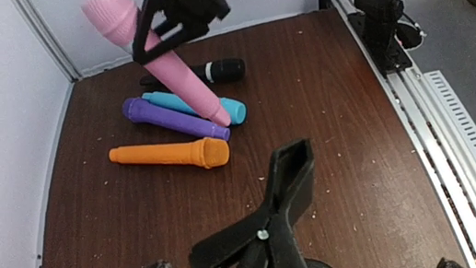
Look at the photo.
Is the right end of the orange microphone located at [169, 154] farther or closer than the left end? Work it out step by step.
Ends: right [229, 152]; left [109, 156]
Axis, left to right (right, down, forward): (0.93, -0.06, -0.36)
Result: Closer.
